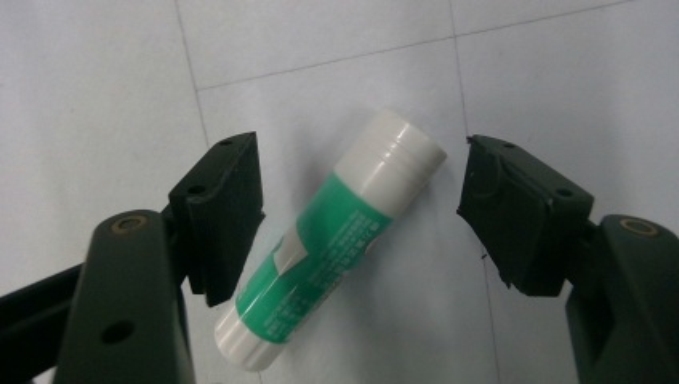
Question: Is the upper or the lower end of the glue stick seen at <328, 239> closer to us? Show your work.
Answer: Ends: upper <420, 131>; lower <226, 358>
Axis, lower to upper (right, down, forward): [0.63, -0.76, -0.16]
Result: upper

